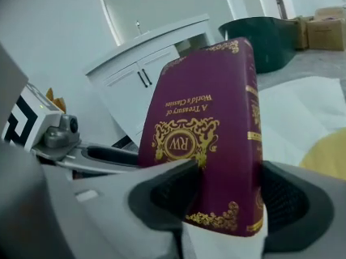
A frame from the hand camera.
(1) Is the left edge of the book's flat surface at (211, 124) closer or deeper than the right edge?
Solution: Deeper
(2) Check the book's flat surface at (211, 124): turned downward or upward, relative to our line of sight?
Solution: Up
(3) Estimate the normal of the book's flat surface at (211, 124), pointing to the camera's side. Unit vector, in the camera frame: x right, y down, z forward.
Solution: x=-0.70, y=-0.20, z=-0.68
